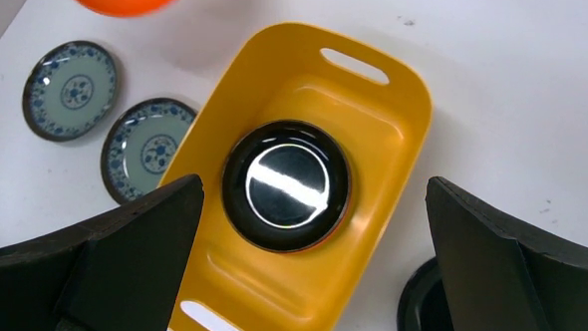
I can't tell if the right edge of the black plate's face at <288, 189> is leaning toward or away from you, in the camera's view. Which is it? toward
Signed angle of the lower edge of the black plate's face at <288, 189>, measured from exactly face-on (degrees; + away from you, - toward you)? -6
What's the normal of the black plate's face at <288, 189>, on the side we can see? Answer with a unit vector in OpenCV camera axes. (-0.22, -0.16, -0.96)
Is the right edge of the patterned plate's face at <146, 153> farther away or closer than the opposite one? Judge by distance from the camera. closer
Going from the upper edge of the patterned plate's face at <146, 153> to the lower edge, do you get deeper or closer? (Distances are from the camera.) closer
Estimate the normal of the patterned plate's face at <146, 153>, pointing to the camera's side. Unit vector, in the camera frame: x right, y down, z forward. (-0.21, -0.15, -0.97)
